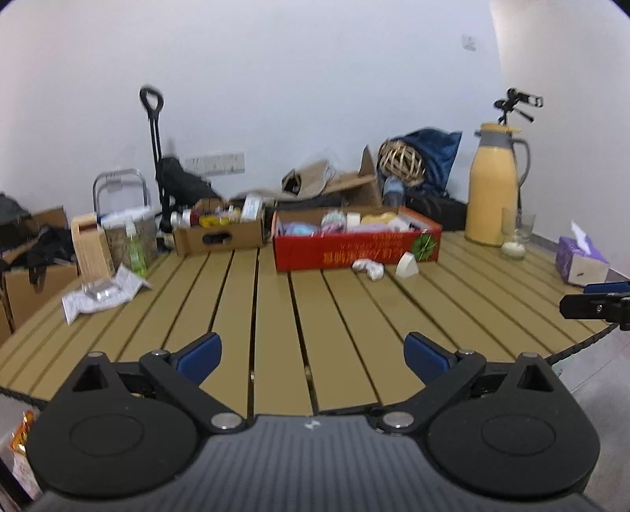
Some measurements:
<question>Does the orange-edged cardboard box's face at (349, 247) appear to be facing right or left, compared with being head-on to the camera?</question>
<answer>Right.</answer>
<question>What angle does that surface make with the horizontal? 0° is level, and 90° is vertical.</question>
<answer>87°.</answer>
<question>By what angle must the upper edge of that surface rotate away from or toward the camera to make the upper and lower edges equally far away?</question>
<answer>Turn it away from the camera by 21°.</answer>
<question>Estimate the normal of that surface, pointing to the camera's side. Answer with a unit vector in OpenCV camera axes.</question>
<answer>[0.11, 0.38, -0.92]</answer>
